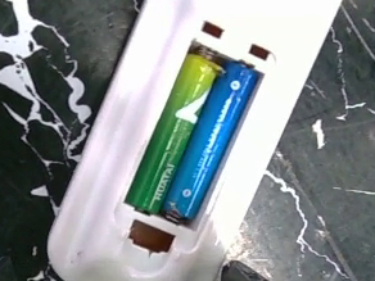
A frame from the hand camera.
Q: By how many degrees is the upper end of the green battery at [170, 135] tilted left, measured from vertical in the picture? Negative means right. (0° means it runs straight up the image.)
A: -22
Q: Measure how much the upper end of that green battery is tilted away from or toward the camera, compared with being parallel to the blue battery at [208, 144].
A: 1° toward
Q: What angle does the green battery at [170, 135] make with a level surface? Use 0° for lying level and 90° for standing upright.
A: 1°
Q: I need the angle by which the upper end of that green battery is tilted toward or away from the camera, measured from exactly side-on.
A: 2° away
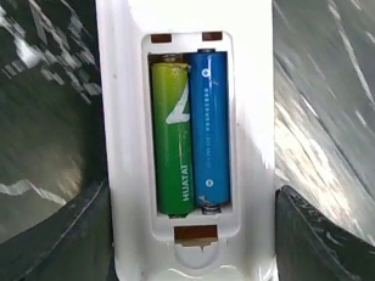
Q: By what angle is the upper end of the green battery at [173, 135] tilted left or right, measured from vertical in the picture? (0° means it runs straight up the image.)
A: 3° left
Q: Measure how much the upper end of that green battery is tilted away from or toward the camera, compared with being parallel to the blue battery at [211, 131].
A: 0°
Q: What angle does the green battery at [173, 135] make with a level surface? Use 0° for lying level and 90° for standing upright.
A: 0°
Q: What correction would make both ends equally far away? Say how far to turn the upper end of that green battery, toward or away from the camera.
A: turn it 9° away from the camera
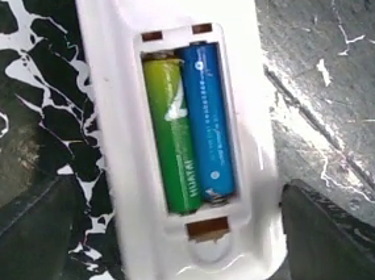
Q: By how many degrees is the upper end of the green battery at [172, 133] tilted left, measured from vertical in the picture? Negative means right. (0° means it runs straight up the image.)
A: 9
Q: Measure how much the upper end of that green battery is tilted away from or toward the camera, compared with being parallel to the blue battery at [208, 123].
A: 1° away
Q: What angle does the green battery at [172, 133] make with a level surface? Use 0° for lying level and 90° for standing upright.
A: 0°
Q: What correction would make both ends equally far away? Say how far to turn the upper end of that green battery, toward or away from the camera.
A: turn it 11° away from the camera
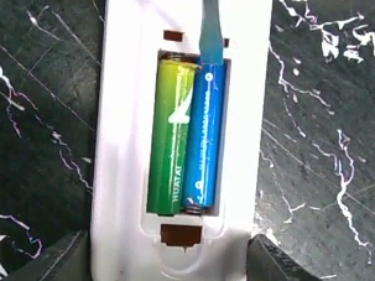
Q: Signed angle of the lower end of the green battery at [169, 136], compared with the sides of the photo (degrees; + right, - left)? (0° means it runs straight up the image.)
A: -6
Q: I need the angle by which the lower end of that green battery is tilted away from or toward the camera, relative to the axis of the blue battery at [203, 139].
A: 2° toward
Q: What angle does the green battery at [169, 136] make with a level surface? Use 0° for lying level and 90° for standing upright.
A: 2°
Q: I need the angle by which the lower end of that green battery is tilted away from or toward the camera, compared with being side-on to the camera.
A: 0°
